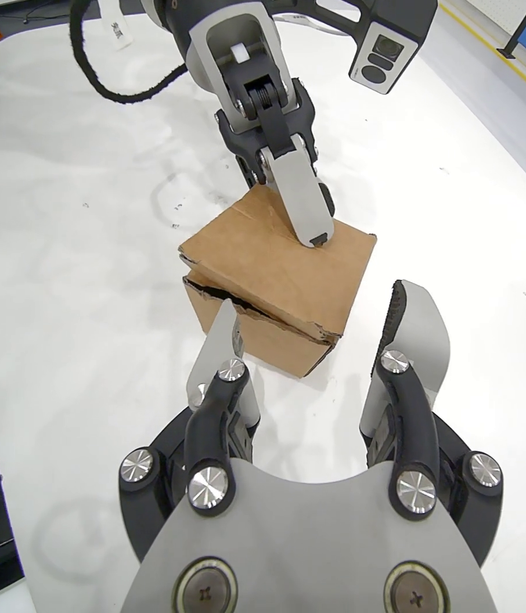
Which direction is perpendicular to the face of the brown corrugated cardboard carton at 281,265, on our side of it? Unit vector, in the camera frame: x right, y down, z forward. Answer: x=0.09, y=-0.49, z=-0.87
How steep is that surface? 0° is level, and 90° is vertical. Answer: 9 degrees
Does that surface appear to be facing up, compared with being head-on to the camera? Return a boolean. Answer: true
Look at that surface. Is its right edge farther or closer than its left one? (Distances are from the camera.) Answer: farther
